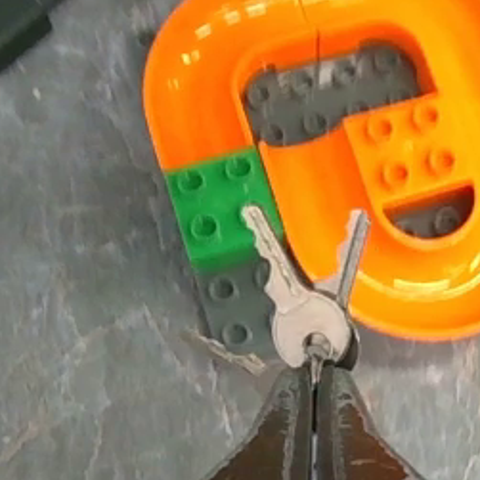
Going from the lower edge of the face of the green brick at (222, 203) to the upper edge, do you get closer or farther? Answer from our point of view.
farther
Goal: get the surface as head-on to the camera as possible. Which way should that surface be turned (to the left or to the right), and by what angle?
turn it right by 6°
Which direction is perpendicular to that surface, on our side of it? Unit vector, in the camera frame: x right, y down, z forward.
x=-0.08, y=-0.24, z=-0.97
